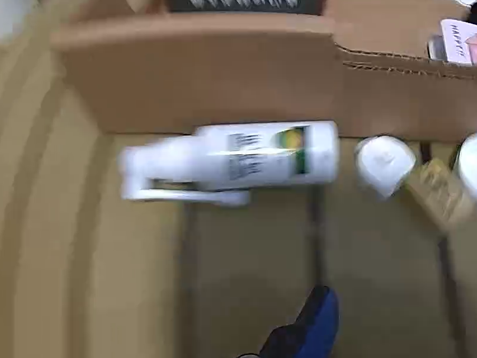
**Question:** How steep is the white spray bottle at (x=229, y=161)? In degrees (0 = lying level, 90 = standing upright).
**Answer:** 6 degrees.

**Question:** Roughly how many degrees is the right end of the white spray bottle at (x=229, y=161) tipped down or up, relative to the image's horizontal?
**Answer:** 7 degrees up.

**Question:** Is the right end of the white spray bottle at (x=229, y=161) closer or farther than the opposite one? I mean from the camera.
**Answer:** Closer.

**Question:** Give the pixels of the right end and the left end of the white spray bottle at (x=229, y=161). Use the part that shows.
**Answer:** (x=339, y=149) and (x=121, y=177)

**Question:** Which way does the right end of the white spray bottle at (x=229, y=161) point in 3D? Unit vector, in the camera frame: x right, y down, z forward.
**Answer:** (0.97, -0.11, -0.20)

